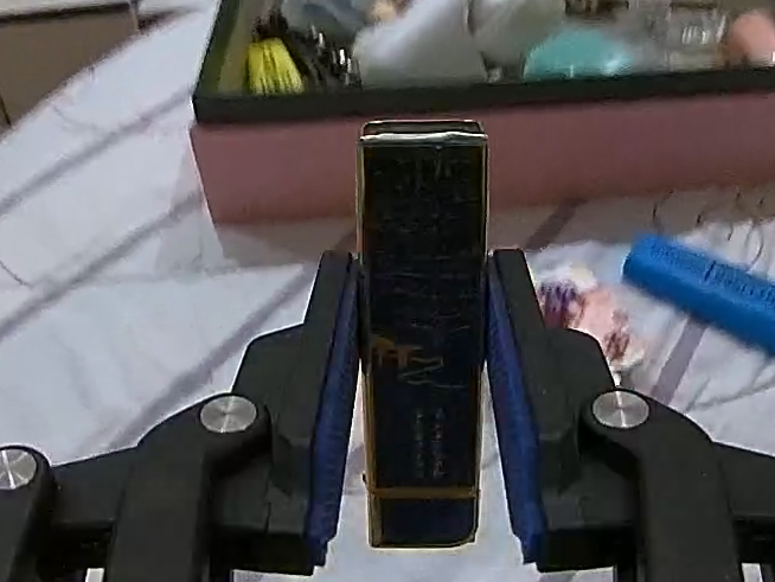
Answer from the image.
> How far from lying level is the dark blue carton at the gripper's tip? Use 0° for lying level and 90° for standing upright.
56 deg
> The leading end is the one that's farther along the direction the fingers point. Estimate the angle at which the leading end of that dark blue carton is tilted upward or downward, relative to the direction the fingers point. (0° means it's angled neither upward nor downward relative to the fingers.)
75 deg up
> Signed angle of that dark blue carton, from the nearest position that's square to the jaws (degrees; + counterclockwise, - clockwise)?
0
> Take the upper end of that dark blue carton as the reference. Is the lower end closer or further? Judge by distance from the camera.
further
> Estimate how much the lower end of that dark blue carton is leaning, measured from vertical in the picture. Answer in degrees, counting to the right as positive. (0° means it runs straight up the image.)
0
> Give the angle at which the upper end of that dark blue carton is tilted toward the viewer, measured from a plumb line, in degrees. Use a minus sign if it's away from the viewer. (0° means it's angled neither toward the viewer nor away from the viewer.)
-34
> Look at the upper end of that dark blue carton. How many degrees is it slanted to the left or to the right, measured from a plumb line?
1 deg right
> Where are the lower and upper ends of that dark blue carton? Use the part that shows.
(421, 549) and (424, 120)
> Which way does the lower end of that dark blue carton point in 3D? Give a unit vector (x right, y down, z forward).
(0.00, 0.96, 0.28)
